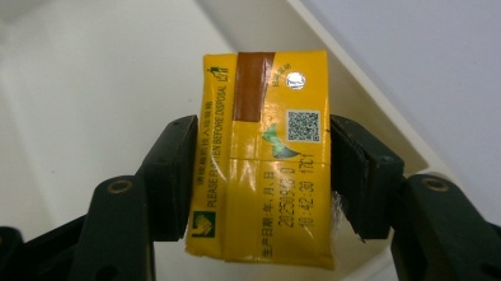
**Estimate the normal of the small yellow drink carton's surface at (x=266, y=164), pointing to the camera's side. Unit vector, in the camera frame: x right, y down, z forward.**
(-0.09, -0.23, -0.97)

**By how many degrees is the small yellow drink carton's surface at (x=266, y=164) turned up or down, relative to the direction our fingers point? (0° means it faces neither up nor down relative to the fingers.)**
Up by 33°

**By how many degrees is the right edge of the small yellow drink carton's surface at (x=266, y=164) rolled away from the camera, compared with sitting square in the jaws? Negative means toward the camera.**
-7

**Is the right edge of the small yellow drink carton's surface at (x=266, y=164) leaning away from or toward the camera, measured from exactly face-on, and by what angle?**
Toward the camera by 2°

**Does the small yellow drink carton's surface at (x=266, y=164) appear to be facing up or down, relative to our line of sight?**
Up

